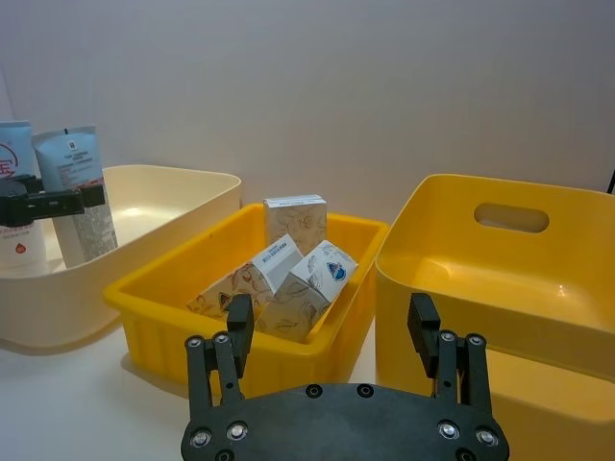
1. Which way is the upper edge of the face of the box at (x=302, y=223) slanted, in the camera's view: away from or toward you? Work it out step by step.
Normal (right, down, forward): x=0.31, y=0.32, z=-0.89
Result: Toward
